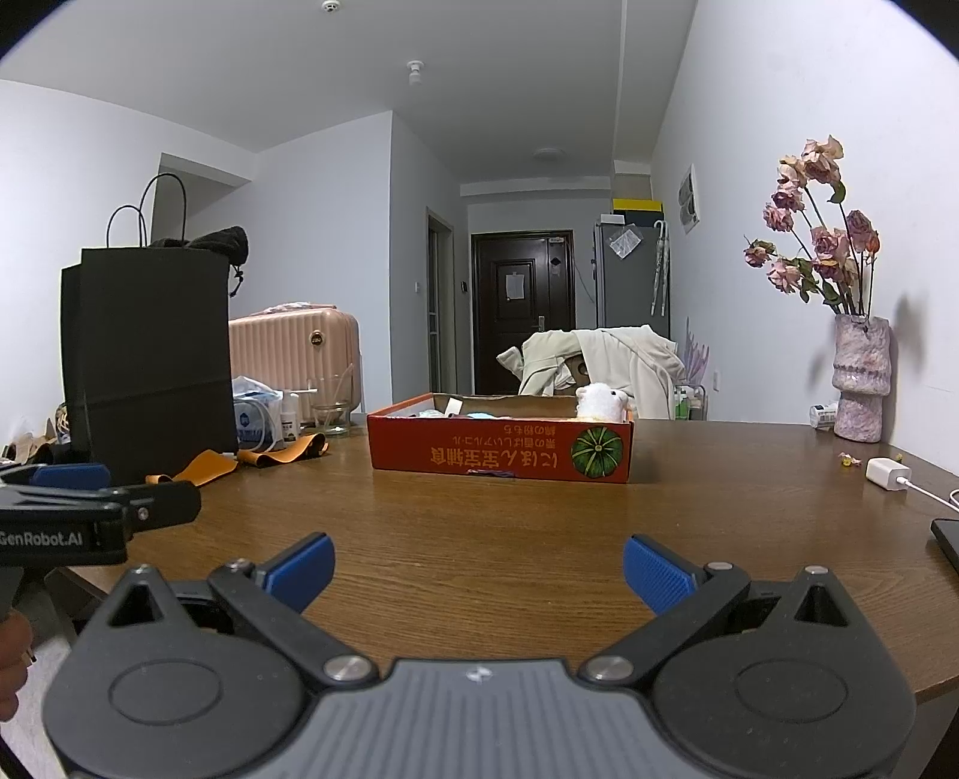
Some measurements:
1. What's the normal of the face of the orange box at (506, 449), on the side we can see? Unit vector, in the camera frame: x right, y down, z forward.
x=-0.27, y=0.16, z=-0.95
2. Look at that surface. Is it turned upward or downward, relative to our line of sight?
down
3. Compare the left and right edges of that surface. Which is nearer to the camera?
right
